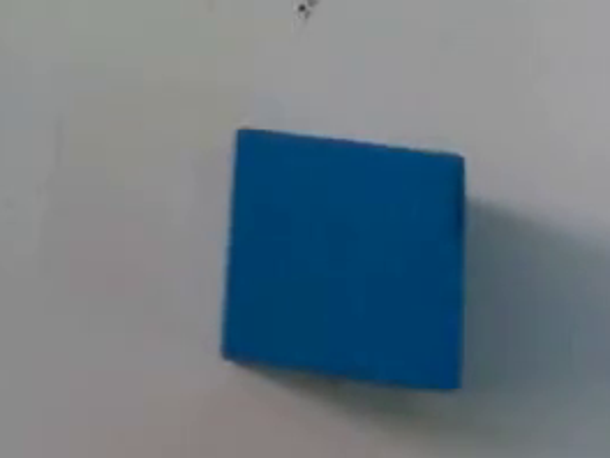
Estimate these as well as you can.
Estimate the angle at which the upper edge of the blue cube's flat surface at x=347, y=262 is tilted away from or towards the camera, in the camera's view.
away from the camera by 7 degrees
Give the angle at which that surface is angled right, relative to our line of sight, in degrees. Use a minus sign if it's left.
4
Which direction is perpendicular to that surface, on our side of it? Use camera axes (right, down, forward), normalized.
x=0.05, y=-0.14, z=-0.99
